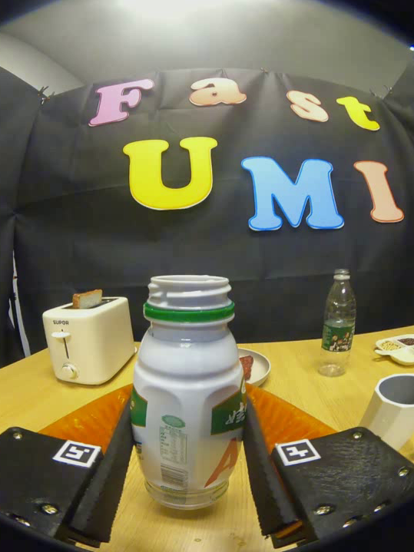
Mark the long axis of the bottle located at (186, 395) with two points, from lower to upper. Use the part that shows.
(178, 509) and (195, 275)
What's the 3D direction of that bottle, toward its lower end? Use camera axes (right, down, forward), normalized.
(-0.05, 0.99, -0.09)
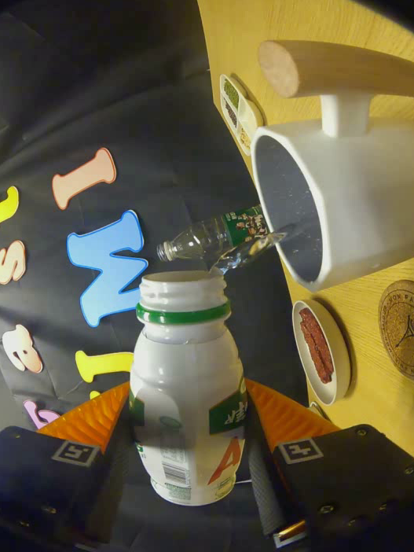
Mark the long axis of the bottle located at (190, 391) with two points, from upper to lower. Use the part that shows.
(177, 271) and (205, 504)
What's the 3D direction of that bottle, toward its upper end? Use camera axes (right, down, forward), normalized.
(-0.09, -1.00, 0.04)
